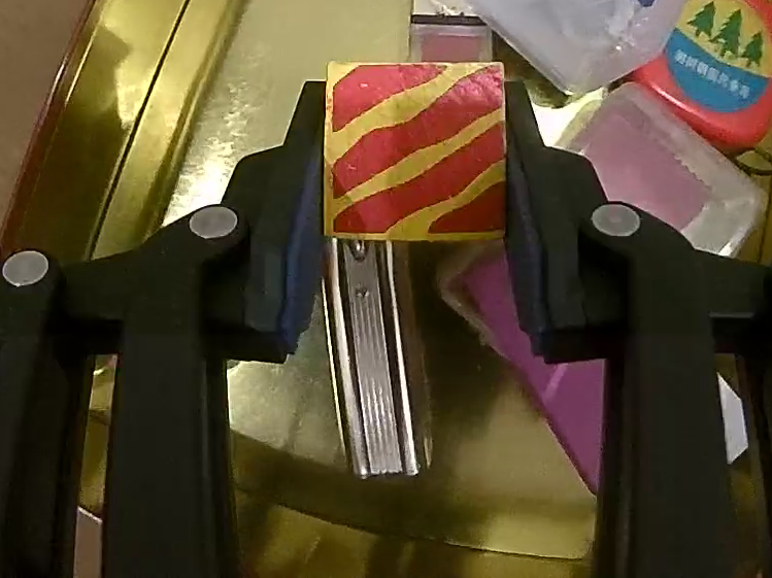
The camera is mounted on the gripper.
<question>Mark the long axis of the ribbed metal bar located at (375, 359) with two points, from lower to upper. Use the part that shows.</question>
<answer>(388, 479) and (365, 236)</answer>
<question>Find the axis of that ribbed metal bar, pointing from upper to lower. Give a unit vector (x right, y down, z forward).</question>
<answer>(0.08, 0.99, 0.08)</answer>
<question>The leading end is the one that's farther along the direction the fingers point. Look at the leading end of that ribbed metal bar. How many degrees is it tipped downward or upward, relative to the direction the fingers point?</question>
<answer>upward by 48 degrees</answer>
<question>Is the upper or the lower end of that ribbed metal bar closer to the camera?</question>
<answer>the upper end</answer>
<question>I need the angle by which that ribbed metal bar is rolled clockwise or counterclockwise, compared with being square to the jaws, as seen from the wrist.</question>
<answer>counterclockwise by 7 degrees</answer>
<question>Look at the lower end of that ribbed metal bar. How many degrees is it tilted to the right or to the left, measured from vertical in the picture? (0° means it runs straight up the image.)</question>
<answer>to the right by 5 degrees</answer>
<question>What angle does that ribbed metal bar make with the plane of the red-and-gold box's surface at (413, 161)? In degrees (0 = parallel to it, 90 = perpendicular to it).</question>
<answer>8 degrees</answer>
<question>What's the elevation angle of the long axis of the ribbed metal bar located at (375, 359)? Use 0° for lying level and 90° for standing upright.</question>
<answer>1 degree</answer>
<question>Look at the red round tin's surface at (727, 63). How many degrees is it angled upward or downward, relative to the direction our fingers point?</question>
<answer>upward by 44 degrees</answer>
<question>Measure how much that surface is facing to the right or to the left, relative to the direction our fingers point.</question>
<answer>to the left by 2 degrees</answer>
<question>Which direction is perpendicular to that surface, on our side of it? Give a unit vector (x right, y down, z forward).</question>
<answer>(-0.06, 0.05, -1.00)</answer>
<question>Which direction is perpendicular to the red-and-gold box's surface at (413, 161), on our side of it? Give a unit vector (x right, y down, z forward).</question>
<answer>(-0.07, 0.22, -0.97)</answer>
